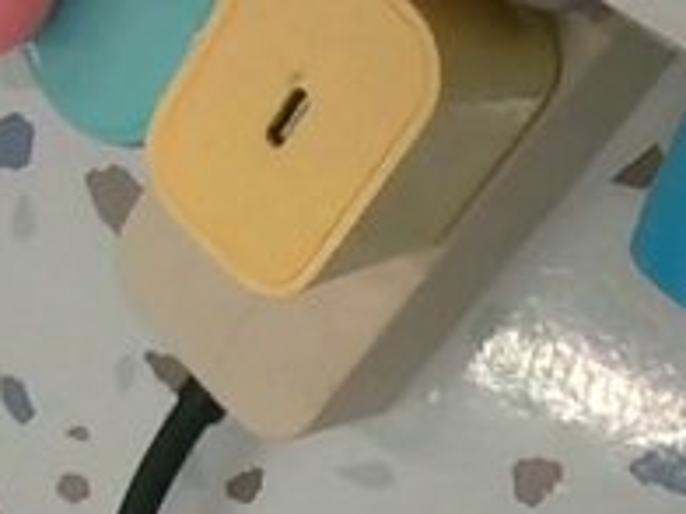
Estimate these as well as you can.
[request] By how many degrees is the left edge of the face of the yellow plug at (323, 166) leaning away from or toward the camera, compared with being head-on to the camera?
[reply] 29° away
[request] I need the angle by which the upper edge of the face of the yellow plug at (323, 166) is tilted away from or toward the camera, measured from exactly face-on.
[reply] 6° toward
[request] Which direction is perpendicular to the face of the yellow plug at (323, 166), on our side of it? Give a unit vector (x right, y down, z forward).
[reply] x=-0.47, y=0.15, z=-0.87
